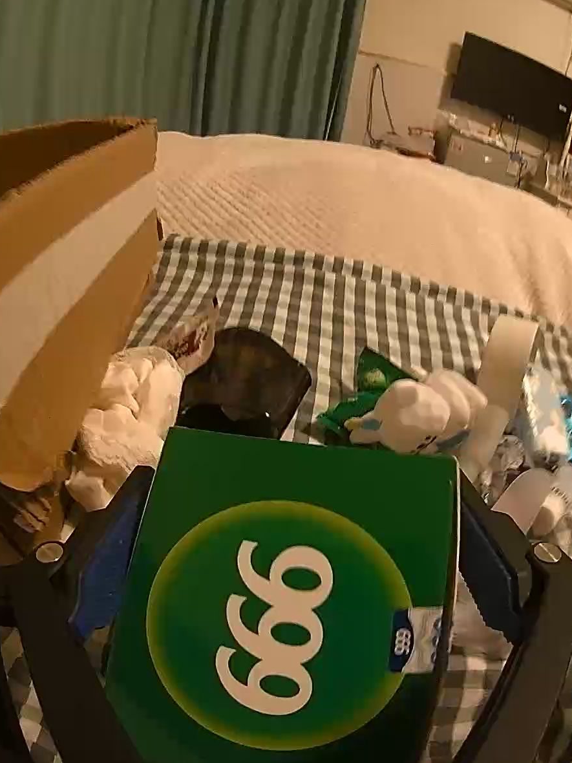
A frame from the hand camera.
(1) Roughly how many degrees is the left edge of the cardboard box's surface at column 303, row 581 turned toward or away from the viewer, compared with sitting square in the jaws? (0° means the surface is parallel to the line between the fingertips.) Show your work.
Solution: Normal (right, down, forward): (-0.06, -0.56, -0.83)
Line between the fingertips: (1.00, 0.01, -0.01)
Result: 3 degrees away
